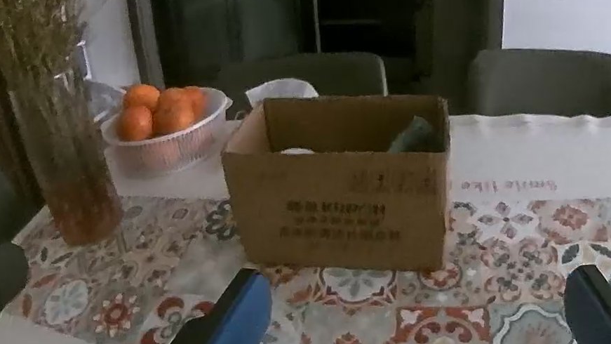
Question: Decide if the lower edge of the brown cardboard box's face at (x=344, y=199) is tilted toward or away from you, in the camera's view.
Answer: Away

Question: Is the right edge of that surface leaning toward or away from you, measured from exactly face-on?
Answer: Toward

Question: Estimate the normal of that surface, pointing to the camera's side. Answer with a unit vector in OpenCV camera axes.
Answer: x=-0.25, y=0.50, z=-0.83

